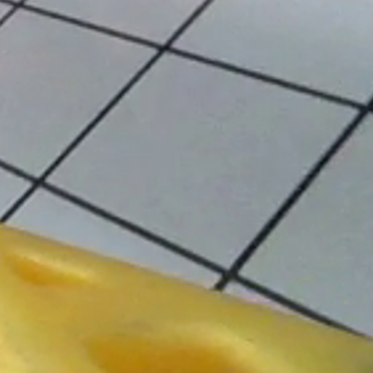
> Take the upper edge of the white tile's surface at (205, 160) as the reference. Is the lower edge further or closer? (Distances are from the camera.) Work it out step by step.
Normal (right, down, forward): x=-0.24, y=-0.65, z=-0.72
Result: Closer
